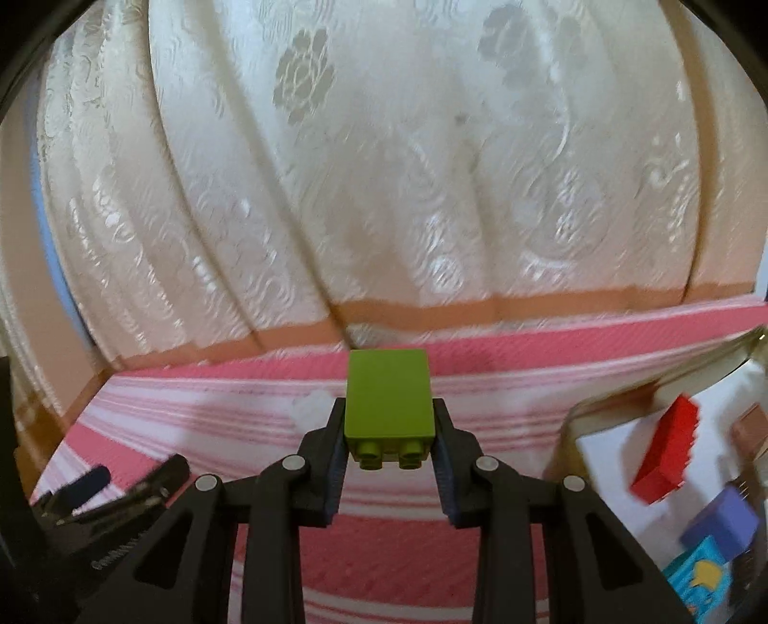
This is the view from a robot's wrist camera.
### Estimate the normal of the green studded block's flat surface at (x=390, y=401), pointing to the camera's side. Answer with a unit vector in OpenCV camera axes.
x=-0.01, y=-0.64, z=-0.77

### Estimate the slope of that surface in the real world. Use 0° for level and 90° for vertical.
24°.

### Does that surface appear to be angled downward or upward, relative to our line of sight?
Upward.

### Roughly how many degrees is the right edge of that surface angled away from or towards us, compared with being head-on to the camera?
0°.

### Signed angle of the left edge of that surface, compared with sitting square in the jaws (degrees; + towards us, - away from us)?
0

